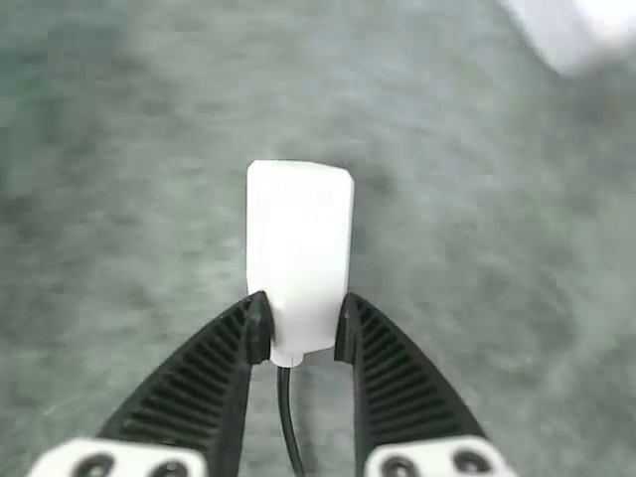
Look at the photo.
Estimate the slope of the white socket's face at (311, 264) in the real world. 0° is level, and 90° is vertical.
17°
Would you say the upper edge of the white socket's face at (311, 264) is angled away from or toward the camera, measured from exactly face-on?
toward the camera
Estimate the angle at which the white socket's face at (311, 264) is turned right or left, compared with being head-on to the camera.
16° right
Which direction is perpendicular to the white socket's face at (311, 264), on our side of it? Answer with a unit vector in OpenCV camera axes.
(0.27, 0.28, -0.92)
